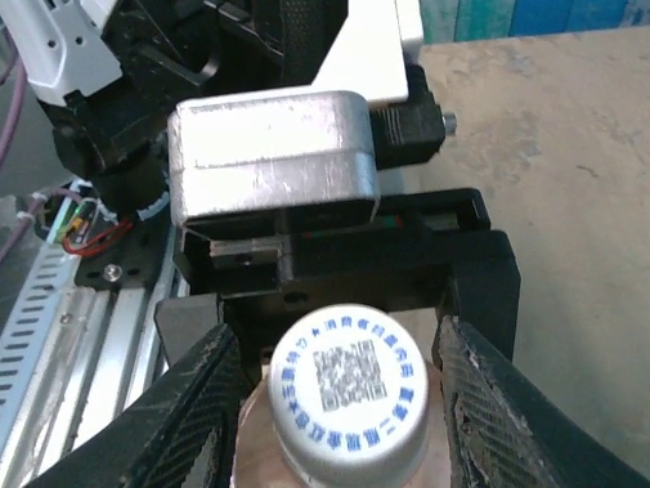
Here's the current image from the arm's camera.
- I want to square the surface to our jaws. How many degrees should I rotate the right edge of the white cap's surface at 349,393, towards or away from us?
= turn it away from us by 3 deg
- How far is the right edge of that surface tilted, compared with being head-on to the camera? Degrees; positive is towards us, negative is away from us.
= 3
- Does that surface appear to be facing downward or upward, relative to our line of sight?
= upward
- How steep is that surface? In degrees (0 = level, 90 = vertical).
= 11 deg
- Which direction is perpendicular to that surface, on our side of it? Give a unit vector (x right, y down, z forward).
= [-0.09, -0.45, -0.89]
